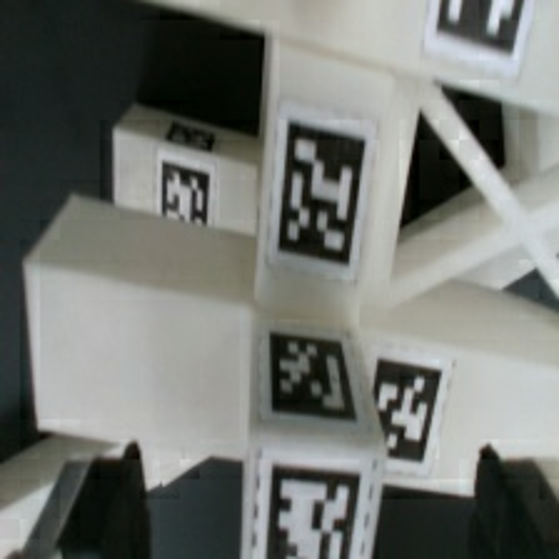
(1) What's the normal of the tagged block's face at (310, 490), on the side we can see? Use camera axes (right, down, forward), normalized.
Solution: (0.05, 0.36, -0.93)
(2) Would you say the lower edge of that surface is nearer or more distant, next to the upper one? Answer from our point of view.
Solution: More distant
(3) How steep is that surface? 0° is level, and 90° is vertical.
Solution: 4°
